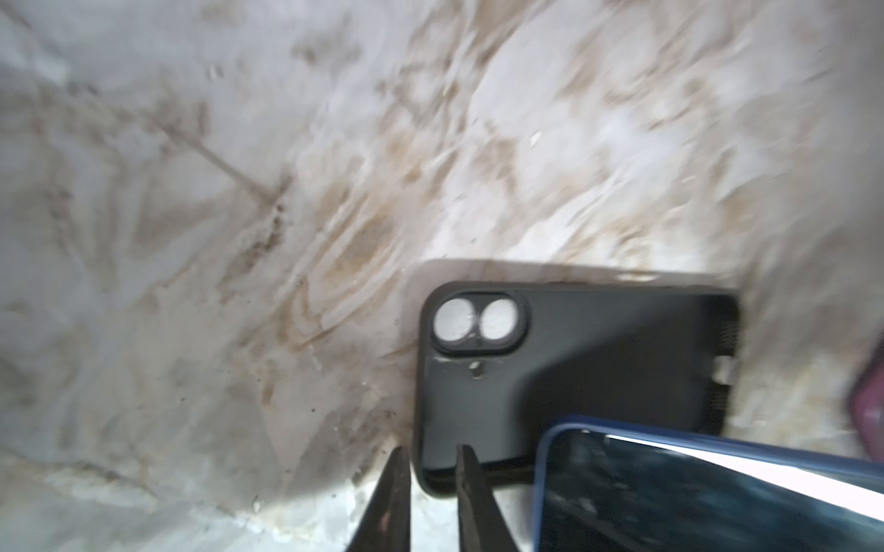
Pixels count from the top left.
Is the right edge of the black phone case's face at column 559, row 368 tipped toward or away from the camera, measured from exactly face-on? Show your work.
Normal (right, down, forward): x=0.27, y=0.08, z=-0.96
Result: Away

